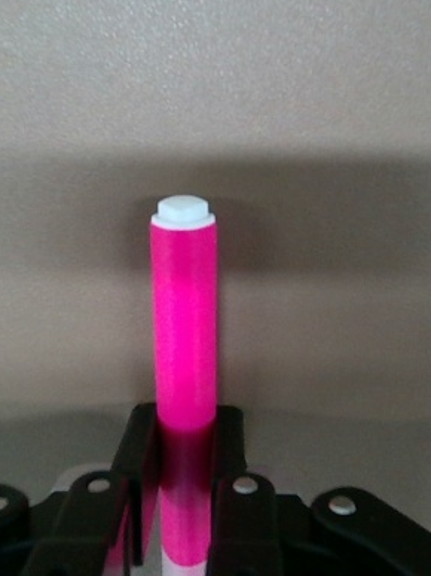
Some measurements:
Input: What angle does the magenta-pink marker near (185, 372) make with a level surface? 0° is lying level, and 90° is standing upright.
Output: 1 degree
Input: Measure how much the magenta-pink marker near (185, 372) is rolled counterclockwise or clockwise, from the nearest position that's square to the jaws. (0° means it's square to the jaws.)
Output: 2 degrees clockwise
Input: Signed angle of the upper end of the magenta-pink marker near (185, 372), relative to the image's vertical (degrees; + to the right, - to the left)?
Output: 0
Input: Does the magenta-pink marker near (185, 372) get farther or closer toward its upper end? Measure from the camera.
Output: closer
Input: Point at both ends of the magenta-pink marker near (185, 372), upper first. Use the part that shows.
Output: (184, 195) and (186, 575)
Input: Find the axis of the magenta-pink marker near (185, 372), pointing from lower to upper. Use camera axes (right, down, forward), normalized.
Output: [0.01, -0.91, -0.42]
